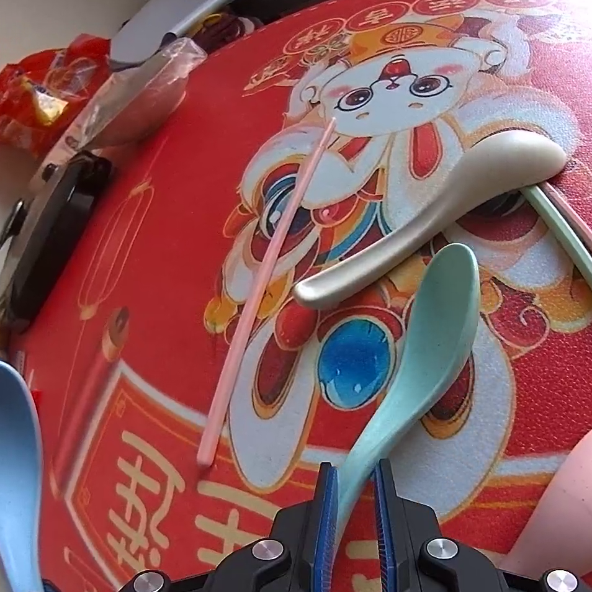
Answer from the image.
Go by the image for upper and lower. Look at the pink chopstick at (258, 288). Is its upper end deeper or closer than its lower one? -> Deeper.
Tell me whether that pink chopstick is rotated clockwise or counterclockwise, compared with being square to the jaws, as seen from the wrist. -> Clockwise.
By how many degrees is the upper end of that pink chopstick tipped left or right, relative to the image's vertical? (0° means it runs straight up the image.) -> 21° right.
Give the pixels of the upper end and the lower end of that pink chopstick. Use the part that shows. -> (333, 118) and (202, 467)
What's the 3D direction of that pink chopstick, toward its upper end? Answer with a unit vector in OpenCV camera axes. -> [0.30, -0.89, 0.33]
